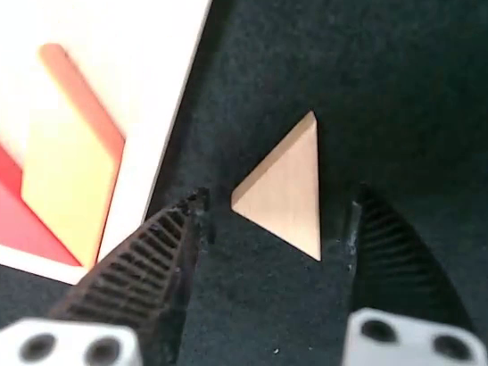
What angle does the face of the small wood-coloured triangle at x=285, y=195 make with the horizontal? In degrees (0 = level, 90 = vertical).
1 deg.
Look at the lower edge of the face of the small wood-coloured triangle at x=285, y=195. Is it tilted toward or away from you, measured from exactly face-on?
Away.
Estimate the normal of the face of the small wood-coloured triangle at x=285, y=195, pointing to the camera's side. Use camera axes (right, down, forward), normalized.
x=-0.04, y=0.57, z=-0.82
